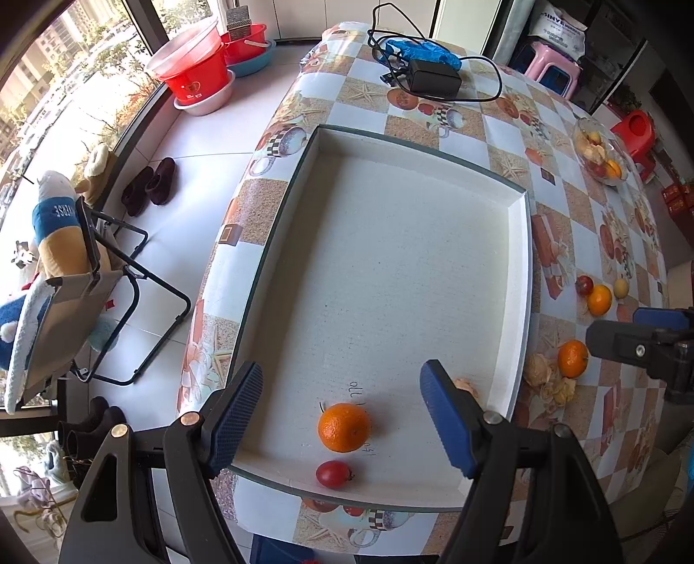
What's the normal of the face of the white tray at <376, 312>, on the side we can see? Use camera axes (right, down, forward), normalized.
[0.04, -0.25, -0.97]

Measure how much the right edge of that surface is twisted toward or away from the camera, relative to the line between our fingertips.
0°

